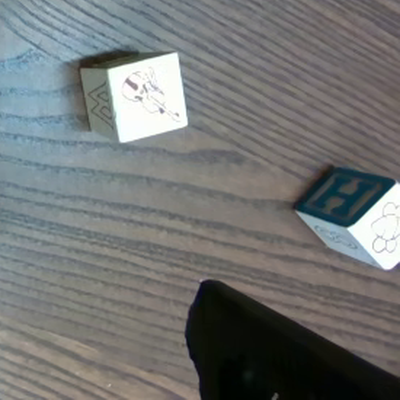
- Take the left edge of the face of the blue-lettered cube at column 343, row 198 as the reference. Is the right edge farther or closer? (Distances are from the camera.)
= closer
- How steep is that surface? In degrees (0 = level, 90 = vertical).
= 86 deg
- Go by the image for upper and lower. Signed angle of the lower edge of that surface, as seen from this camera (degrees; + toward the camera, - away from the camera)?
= 43
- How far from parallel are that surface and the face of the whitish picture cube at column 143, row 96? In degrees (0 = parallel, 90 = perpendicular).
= 85 deg
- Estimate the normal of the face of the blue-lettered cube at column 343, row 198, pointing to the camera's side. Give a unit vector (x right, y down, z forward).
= [-0.47, -0.64, -0.62]
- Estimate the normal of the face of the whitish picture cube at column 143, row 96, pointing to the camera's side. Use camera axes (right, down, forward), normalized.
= [0.54, 0.25, -0.80]
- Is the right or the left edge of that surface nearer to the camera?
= left
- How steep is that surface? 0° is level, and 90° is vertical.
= 1 deg
